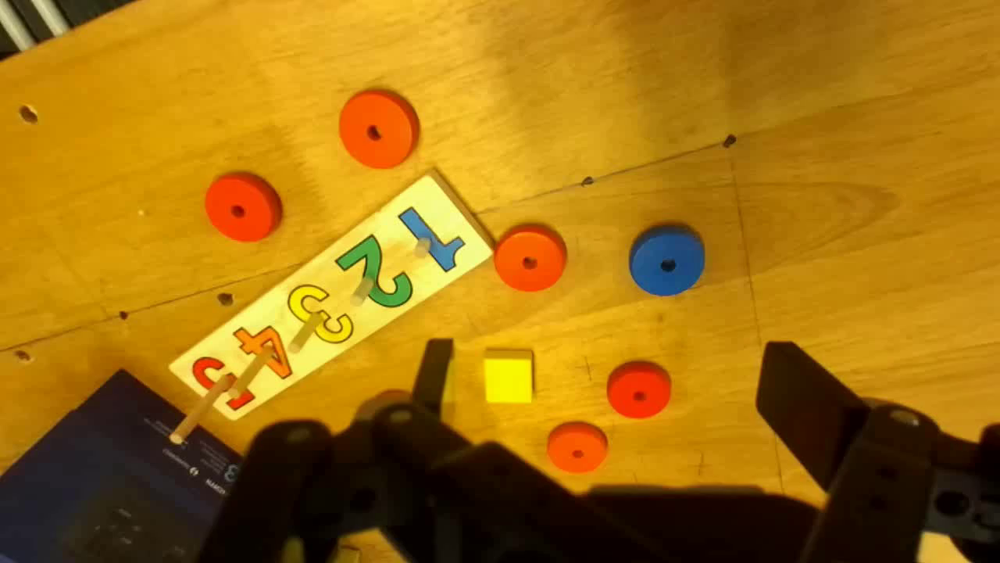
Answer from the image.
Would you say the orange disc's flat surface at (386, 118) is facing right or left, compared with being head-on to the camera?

Left

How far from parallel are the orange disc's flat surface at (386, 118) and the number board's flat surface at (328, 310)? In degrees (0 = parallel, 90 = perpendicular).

0 degrees

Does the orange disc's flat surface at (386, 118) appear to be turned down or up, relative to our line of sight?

Down

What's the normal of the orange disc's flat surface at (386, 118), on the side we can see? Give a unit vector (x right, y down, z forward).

[-0.09, 0.49, -0.87]

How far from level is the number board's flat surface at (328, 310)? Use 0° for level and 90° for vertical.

1 degree

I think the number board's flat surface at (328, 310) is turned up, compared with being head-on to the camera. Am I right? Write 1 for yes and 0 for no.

0

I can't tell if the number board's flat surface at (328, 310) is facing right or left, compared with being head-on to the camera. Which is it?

Left

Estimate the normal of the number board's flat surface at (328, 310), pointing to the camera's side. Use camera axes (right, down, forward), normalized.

[-0.09, 0.49, -0.87]

